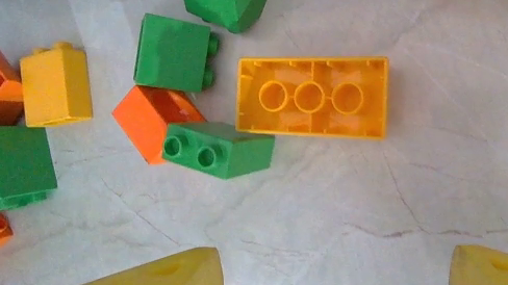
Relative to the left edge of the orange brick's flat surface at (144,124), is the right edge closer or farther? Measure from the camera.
Closer
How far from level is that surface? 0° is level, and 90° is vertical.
1°
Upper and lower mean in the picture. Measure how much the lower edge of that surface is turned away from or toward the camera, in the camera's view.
Away by 2°
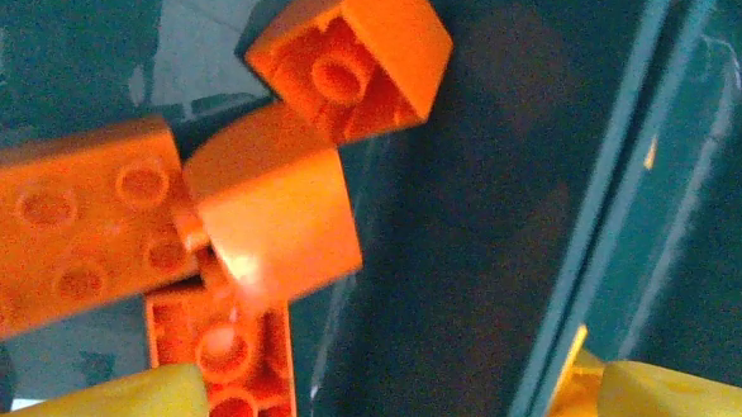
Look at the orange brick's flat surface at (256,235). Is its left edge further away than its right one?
No
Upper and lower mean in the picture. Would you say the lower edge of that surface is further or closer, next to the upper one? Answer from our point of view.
Further
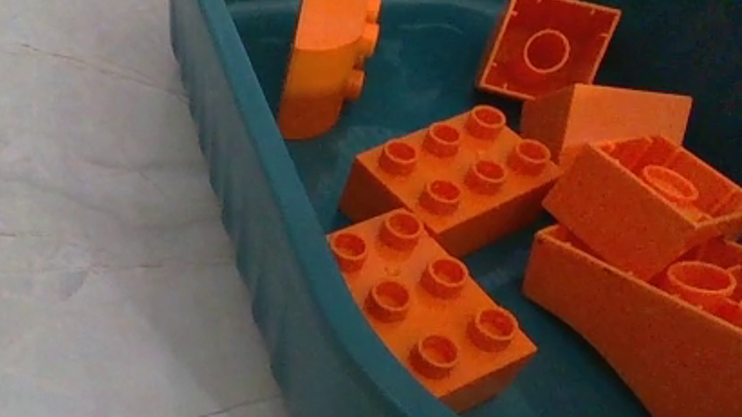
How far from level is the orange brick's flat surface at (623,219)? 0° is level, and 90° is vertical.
77°
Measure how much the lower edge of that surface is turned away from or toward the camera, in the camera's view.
Away by 5°
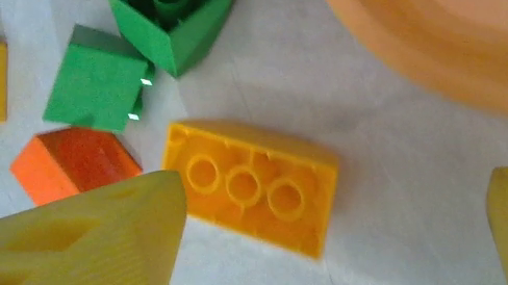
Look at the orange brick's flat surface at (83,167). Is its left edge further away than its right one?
No
